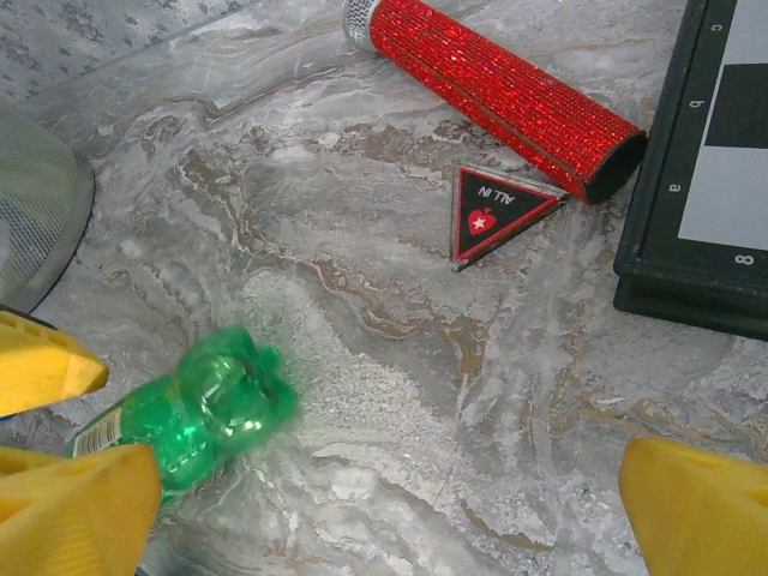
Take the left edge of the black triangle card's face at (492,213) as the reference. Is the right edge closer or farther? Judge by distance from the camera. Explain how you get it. Normal (right, down, forward): x=-0.42, y=-0.37, z=-0.83
Result: Closer
